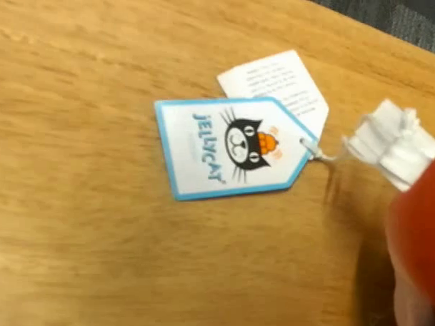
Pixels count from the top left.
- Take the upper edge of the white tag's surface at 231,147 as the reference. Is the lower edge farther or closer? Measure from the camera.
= Closer.
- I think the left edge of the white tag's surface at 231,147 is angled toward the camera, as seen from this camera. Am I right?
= Yes.
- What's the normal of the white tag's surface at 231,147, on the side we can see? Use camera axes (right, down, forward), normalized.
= [0.15, -0.28, -0.95]
